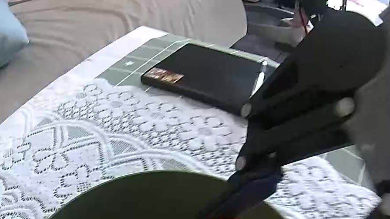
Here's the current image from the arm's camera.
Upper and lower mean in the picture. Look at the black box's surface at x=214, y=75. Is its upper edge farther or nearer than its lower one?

Farther.

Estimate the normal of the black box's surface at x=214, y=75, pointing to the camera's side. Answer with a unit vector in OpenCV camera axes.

[-0.03, -0.80, -0.60]

